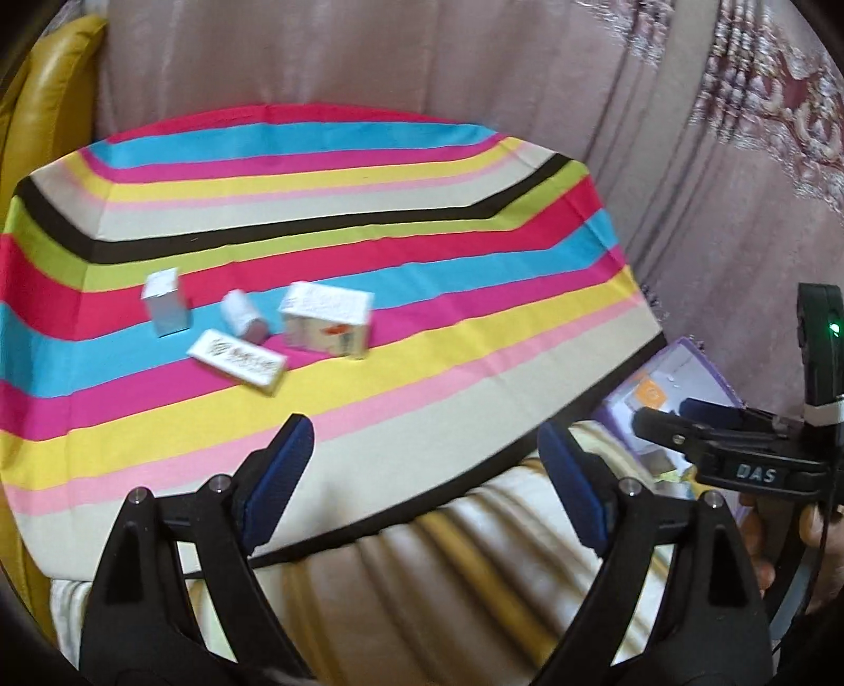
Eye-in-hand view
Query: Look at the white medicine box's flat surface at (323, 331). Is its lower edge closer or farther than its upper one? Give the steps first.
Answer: Normal (right, down, forward): [0.00, 0.67, -0.74]
Result: Farther
